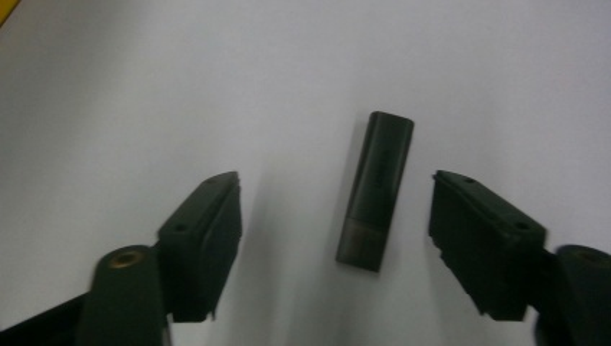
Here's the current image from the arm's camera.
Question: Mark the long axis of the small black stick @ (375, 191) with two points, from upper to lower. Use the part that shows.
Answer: (395, 115) and (355, 266)

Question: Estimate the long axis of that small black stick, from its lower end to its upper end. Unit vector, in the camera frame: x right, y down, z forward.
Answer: [0.31, -0.90, 0.29]

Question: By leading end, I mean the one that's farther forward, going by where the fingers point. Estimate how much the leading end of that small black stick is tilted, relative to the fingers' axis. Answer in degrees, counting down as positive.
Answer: -55

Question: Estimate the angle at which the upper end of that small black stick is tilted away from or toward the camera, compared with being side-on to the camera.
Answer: 19° away from the camera.

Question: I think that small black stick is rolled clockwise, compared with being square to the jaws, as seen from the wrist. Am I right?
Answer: Yes.

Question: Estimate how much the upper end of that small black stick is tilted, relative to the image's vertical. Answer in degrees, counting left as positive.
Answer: -15

